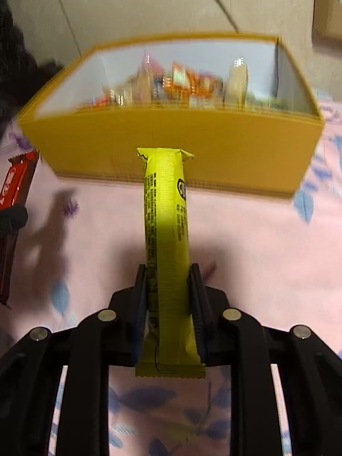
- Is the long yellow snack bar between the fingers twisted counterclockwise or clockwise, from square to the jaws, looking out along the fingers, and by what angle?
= counterclockwise by 3°
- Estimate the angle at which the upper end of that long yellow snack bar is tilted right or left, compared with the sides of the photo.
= left by 2°
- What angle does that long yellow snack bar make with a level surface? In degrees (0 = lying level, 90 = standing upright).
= 13°
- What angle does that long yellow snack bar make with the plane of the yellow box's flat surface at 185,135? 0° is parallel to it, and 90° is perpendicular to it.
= 72°
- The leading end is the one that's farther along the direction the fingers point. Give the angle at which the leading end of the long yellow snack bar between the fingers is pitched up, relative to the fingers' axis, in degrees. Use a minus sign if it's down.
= 58
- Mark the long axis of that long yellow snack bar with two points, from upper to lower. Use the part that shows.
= 163,147 and 173,379
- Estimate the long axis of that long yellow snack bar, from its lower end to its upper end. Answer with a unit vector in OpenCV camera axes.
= (-0.04, -0.97, 0.23)
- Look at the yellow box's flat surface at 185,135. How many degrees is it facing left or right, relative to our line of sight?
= left by 14°
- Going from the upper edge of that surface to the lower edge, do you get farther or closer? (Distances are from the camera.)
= farther
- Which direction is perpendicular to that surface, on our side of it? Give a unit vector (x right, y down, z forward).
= (-0.21, 0.89, -0.40)
